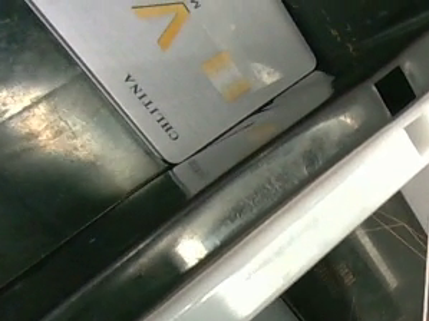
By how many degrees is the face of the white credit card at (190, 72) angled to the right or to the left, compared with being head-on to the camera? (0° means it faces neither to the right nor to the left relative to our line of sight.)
11° to the right
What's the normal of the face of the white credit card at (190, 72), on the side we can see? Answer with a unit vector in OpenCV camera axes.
(0.21, -0.04, -0.98)
